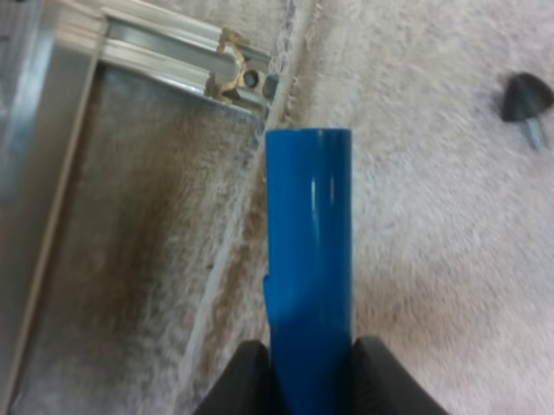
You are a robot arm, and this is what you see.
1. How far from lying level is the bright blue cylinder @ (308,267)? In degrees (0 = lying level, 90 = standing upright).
2°
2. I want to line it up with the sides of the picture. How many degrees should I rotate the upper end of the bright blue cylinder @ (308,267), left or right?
Turn it 2° right
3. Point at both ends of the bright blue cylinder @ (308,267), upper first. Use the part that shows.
(303,129) and (315,414)
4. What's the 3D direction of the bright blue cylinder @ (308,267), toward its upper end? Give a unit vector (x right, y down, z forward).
[-0.04, -1.00, -0.07]
